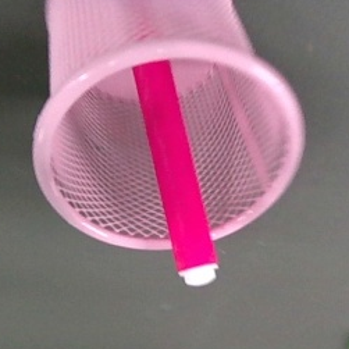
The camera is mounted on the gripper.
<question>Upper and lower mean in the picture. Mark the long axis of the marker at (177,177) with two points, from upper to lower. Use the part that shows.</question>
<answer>(152,62) and (200,286)</answer>
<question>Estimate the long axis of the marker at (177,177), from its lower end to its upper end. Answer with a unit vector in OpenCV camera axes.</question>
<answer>x=-0.20, y=-0.96, z=0.18</answer>
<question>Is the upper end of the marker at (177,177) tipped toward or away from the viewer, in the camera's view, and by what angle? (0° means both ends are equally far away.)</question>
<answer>away by 10 deg</answer>
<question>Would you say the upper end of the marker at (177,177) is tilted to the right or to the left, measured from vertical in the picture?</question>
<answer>left</answer>
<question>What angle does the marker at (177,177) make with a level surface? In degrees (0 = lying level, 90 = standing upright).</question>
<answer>53 deg</answer>
